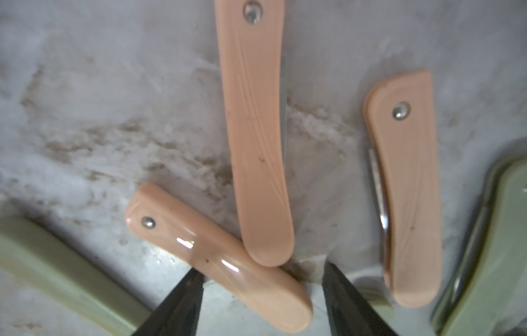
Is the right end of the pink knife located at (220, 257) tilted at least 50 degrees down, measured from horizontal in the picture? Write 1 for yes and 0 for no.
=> 0
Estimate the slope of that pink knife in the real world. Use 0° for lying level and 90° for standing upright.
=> 5 degrees
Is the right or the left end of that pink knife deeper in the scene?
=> the right end
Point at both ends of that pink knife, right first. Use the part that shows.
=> (312, 317) and (130, 198)
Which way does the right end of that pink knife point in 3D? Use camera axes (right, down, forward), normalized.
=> (0.82, 0.56, 0.10)
